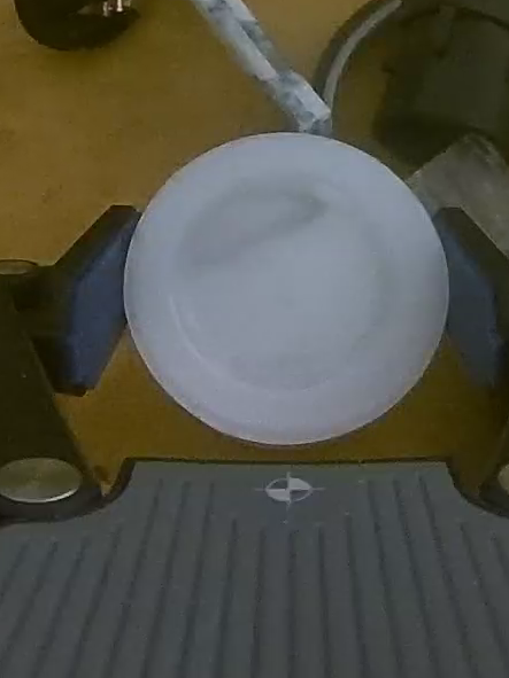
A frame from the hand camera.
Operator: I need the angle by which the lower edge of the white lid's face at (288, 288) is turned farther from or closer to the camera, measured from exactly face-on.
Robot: 8 degrees closer.
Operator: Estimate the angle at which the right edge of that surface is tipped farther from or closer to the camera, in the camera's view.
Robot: 0 degrees.
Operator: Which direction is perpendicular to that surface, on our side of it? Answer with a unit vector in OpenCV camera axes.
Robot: [-0.04, -0.08, -1.00]
